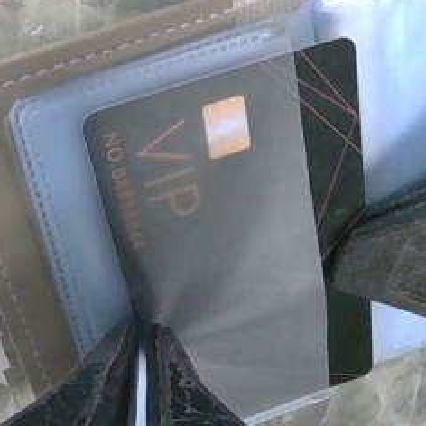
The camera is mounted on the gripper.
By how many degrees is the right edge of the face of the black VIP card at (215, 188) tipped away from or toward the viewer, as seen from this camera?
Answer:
27 degrees away from the viewer
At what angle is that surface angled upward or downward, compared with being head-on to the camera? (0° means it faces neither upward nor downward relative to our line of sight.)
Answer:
21 degrees downward
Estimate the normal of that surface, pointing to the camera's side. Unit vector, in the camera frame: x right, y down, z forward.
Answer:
[0.42, 0.36, -0.83]
